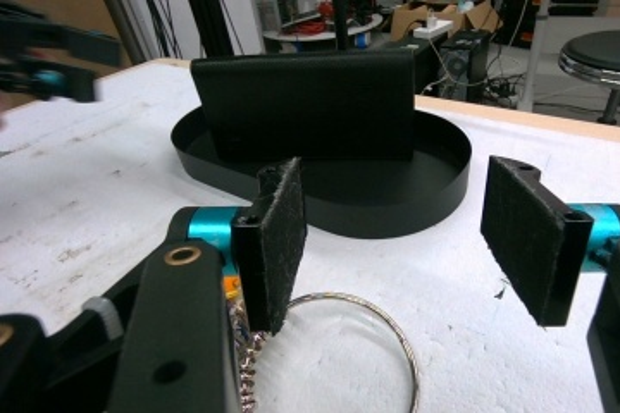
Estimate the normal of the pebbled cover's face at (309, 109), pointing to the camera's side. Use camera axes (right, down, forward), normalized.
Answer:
(-0.22, 0.59, -0.78)
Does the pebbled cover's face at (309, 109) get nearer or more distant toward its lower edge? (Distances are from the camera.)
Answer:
More distant.
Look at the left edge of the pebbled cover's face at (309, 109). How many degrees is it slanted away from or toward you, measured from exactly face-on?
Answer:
14° away from me.
